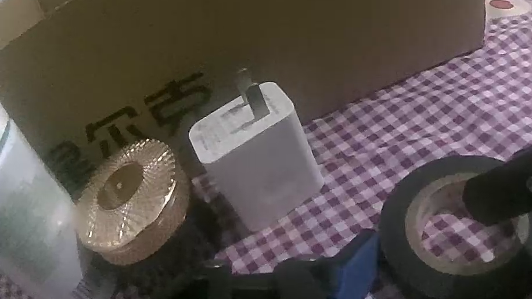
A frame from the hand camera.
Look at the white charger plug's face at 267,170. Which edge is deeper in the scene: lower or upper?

lower

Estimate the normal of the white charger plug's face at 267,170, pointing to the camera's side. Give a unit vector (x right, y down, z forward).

(0.33, 0.54, -0.78)

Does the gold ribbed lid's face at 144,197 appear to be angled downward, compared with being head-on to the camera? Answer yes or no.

no

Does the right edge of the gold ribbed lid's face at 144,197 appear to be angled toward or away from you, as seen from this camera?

toward

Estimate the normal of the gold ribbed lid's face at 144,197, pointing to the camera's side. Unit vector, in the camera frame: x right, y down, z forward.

(-0.34, -0.63, -0.70)

